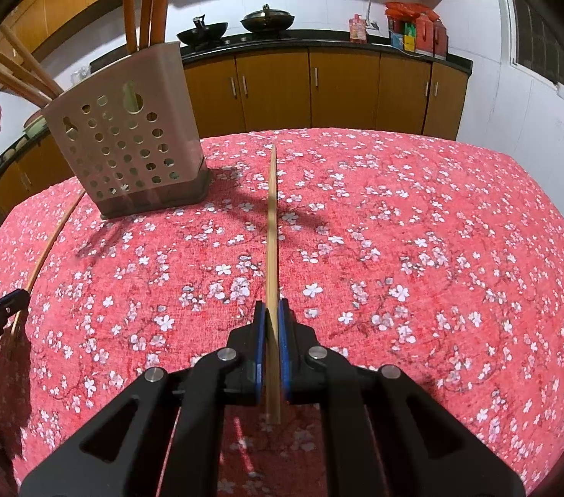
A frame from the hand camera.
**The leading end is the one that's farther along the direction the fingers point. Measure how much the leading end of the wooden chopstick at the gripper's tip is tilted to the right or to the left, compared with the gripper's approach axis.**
0°

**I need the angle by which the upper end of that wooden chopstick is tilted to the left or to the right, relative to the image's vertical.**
0°

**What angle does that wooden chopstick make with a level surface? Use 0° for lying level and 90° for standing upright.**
2°

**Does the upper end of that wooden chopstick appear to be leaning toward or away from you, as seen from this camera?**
away

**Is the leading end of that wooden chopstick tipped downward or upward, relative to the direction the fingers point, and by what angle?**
32° up

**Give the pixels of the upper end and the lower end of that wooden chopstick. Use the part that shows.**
(272, 145) and (273, 424)

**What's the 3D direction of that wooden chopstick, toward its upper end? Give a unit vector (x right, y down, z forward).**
[-0.03, -0.74, 0.68]

